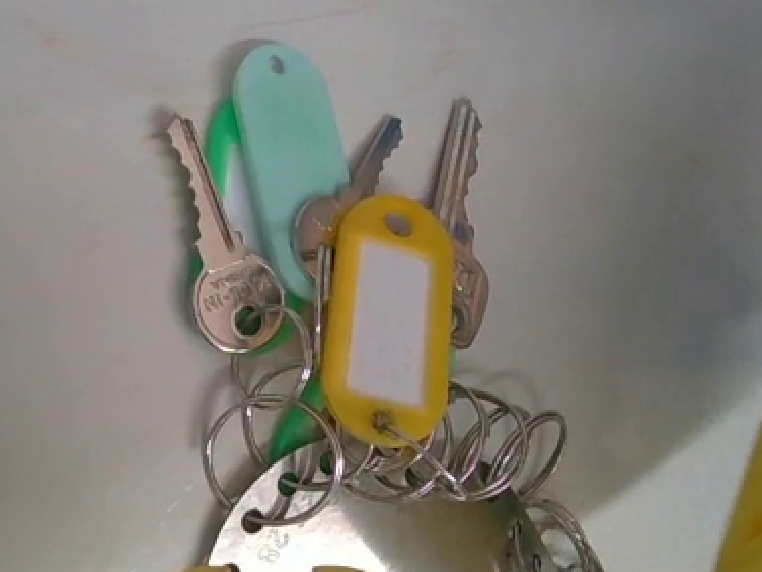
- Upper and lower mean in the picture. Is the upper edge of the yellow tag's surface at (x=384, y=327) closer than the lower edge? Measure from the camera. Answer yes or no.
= no
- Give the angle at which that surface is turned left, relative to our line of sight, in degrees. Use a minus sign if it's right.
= -25
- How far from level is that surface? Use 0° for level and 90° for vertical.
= 21°
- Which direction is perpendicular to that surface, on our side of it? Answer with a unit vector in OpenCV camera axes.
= (0.39, -0.39, -0.83)
